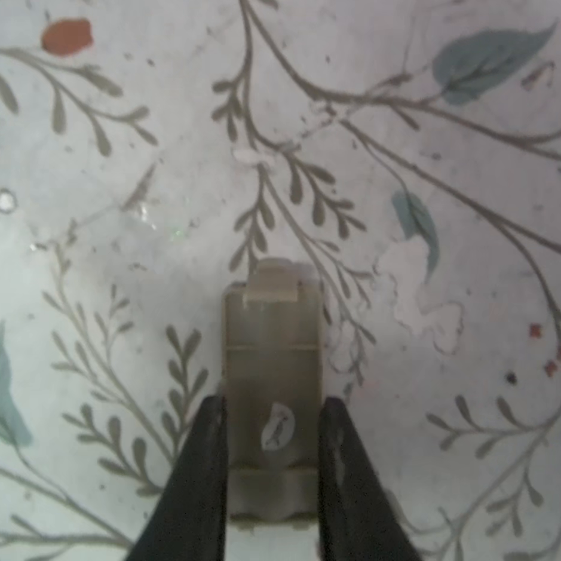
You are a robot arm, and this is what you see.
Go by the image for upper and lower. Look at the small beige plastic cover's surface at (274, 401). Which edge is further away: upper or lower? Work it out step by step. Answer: Normal (right, down, forward): (0.12, 0.17, -0.98)
Result: Lower.
